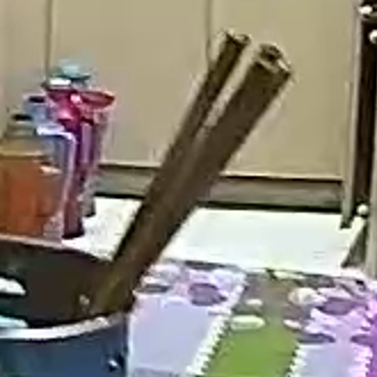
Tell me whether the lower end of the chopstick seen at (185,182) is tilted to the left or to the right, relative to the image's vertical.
Left.
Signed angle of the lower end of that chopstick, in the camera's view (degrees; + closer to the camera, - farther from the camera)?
-14
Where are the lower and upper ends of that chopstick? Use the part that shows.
(91,315) and (277,47)
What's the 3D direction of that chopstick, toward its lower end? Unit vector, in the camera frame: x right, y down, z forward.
[-0.55, 0.79, 0.25]
